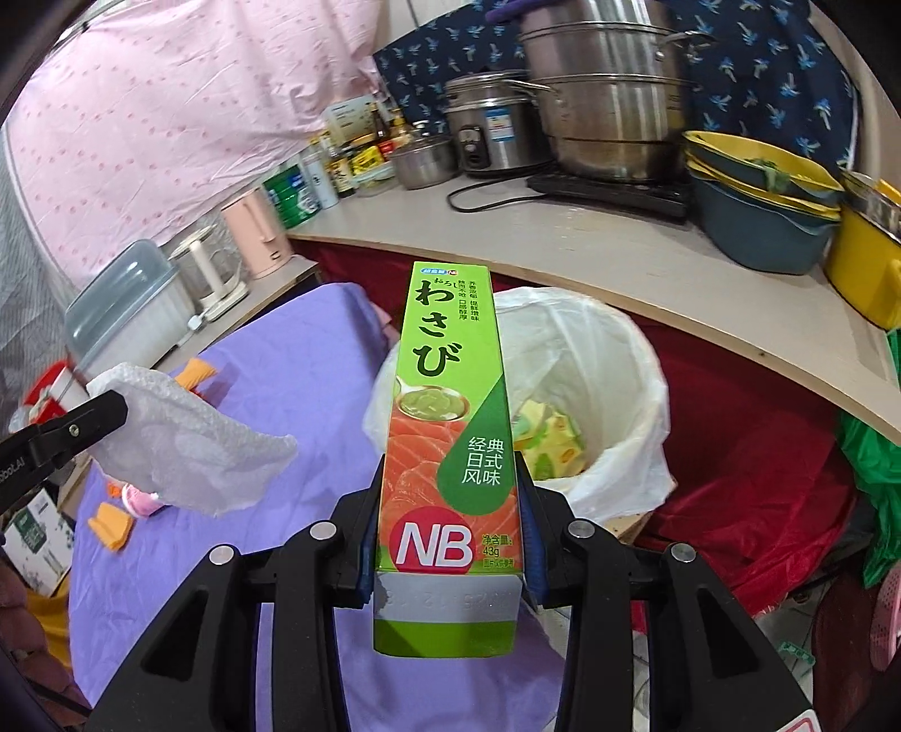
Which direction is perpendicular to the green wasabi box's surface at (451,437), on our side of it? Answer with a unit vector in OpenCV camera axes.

[0.08, -0.66, -0.75]

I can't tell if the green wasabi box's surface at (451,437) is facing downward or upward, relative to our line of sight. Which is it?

upward

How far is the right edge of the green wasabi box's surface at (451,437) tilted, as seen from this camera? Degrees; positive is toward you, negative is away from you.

-6

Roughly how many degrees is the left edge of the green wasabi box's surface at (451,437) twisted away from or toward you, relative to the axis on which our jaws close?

toward me by 5 deg

